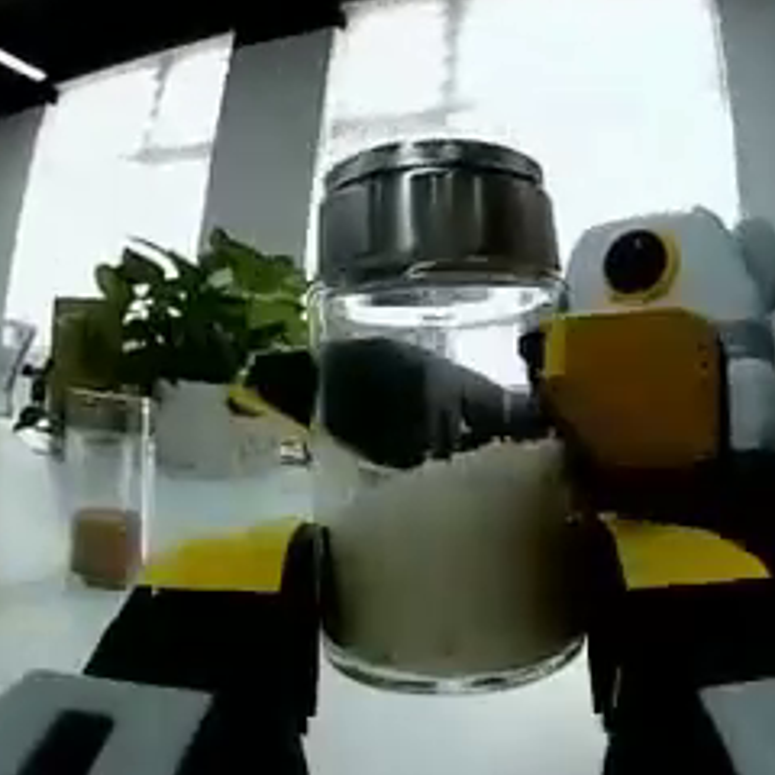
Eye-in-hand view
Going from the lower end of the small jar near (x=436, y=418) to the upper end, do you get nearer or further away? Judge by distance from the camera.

nearer

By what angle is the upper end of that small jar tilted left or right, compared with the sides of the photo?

left by 3 degrees

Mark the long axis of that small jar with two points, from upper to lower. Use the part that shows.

(x=424, y=141) and (x=451, y=691)

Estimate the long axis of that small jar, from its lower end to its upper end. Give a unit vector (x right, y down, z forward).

x=-0.04, y=-1.00, z=-0.09

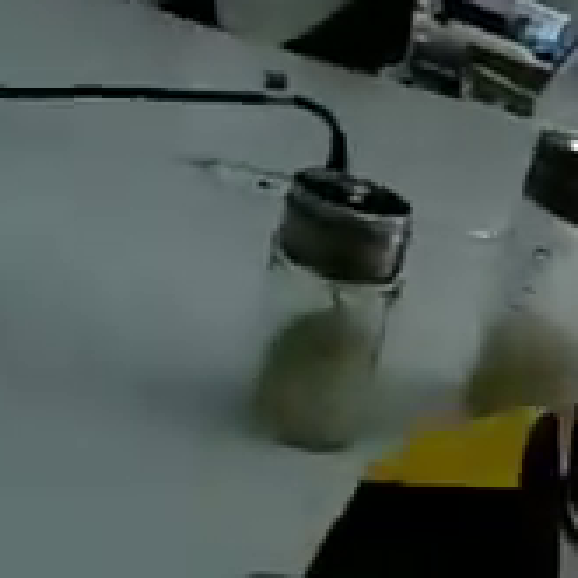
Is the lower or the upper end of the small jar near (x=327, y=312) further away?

lower

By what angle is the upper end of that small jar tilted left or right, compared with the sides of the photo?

right by 12 degrees

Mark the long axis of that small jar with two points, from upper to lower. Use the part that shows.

(x=358, y=178) and (x=303, y=446)

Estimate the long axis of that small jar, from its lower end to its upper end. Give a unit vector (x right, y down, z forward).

x=0.21, y=-0.89, z=-0.41

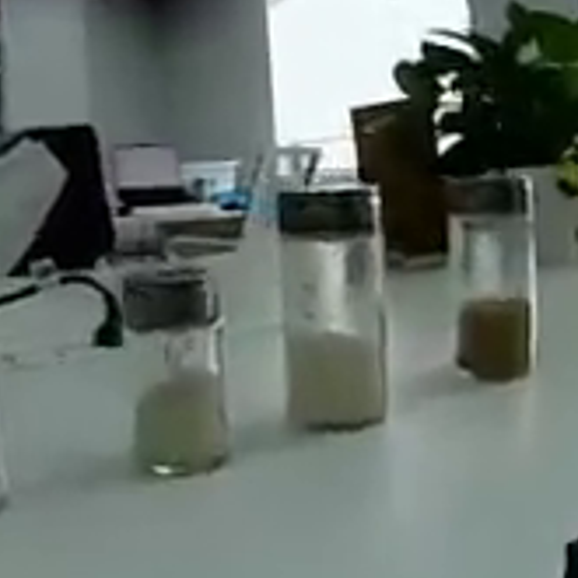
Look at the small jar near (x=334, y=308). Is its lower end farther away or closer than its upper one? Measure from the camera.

farther away

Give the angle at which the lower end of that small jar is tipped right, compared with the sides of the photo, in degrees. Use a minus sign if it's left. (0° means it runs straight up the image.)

1

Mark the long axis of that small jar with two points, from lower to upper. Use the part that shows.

(x=335, y=429) and (x=331, y=188)

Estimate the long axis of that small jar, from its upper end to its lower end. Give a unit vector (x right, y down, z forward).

x=0.03, y=0.99, z=0.15

